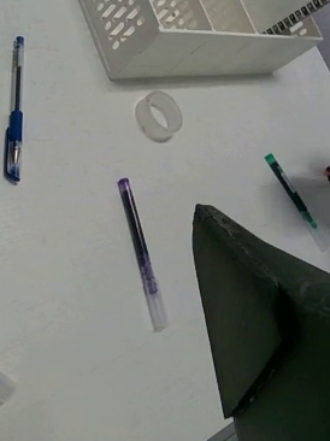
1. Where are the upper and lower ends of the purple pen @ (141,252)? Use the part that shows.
(122,178) and (162,330)
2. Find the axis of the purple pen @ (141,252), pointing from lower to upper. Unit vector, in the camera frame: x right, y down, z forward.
[-0.26, -0.96, 0.12]
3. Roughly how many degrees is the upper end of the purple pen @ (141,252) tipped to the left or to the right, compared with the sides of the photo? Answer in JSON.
{"direction": "left", "degrees": 14}
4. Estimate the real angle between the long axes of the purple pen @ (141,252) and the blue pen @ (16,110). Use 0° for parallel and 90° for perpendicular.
16°
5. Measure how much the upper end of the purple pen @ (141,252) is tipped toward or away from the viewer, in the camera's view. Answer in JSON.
{"direction": "away", "degrees": 4}
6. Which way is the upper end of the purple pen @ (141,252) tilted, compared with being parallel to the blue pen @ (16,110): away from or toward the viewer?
Toward
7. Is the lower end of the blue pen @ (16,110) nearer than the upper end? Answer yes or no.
Yes
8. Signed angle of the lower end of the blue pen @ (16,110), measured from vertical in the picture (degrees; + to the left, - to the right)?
3
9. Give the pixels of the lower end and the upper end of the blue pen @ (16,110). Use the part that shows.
(11,182) and (20,36)
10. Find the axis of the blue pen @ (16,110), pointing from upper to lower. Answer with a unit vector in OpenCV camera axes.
[0.08, 0.94, -0.33]
